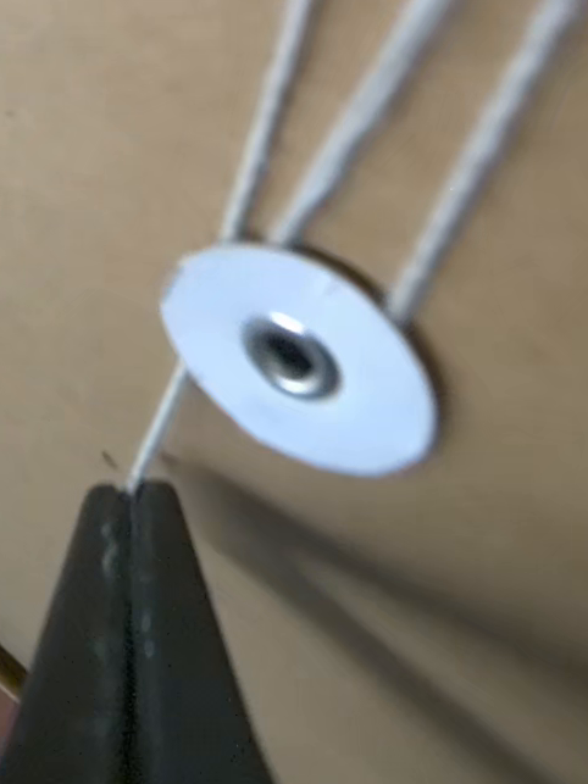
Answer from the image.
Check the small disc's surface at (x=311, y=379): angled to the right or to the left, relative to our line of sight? Left.
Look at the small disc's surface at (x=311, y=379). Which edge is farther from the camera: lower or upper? Lower.
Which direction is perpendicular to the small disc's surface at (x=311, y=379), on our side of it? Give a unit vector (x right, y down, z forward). x=-0.44, y=0.73, z=-0.52
